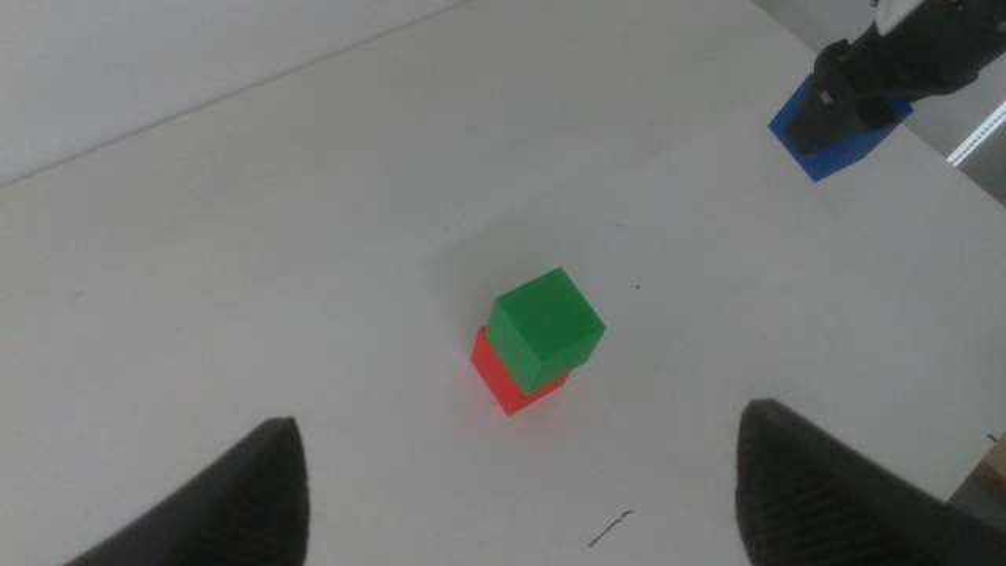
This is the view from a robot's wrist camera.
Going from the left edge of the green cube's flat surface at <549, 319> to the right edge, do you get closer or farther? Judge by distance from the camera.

farther

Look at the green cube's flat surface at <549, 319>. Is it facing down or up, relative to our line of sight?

up

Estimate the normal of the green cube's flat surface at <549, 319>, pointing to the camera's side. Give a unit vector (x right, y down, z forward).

x=0.10, y=-0.45, z=-0.89

